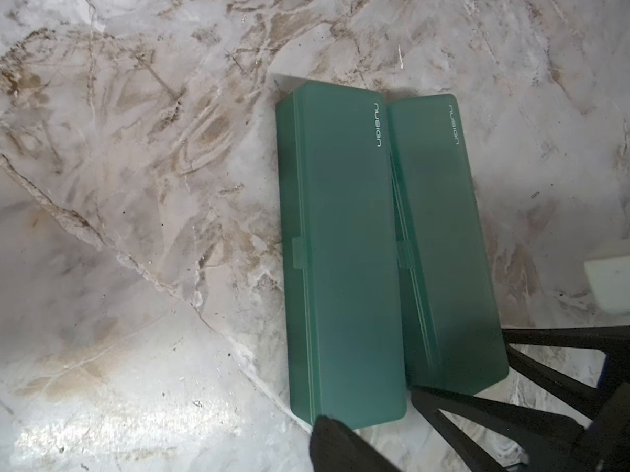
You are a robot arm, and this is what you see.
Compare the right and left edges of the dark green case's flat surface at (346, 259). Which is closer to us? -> The left edge.
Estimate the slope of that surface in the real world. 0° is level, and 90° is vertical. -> 0 deg.
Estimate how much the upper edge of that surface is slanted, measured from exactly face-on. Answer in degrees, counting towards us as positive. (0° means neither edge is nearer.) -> -3
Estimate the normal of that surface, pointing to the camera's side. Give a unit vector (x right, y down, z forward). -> [0.70, -0.08, -0.71]
